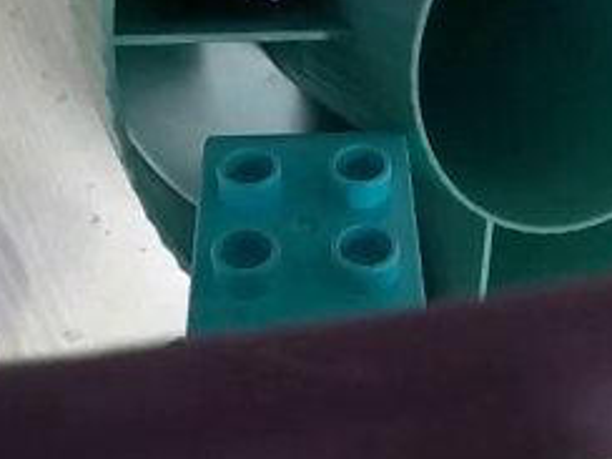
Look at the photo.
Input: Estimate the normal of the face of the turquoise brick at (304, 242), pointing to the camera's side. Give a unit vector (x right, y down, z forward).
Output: (0.01, -0.65, -0.76)
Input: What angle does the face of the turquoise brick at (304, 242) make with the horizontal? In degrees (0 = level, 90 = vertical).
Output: 64 degrees.
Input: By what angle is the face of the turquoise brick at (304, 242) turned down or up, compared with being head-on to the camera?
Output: 40 degrees up.
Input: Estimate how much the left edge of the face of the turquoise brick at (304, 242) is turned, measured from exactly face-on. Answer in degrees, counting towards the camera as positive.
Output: 1
